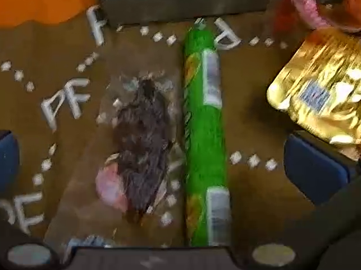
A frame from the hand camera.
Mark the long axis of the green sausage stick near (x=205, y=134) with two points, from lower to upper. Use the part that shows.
(x=210, y=246) and (x=198, y=22)
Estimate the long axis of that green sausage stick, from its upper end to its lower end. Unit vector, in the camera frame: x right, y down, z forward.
(0.01, 0.85, -0.53)
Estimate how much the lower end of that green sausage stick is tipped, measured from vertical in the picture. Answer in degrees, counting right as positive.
3
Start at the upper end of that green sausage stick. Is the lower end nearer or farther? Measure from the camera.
Nearer
